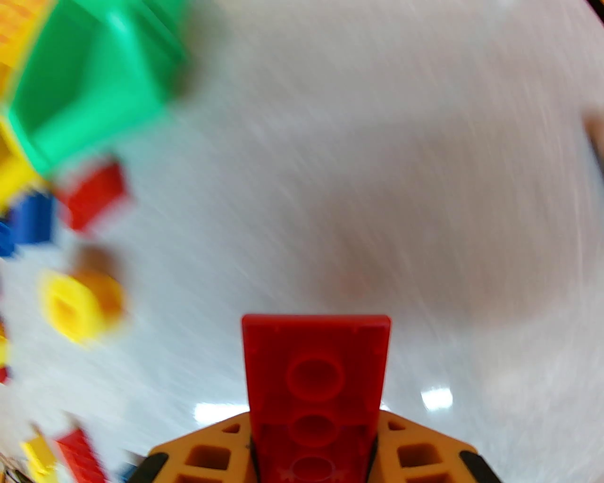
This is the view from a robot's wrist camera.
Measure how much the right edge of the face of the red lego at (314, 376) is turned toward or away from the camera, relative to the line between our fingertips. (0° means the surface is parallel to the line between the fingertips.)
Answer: Toward by 1 degree
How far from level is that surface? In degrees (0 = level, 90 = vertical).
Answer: 9 degrees
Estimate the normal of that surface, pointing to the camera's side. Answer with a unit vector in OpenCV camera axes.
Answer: [-0.03, 0.03, -1.00]
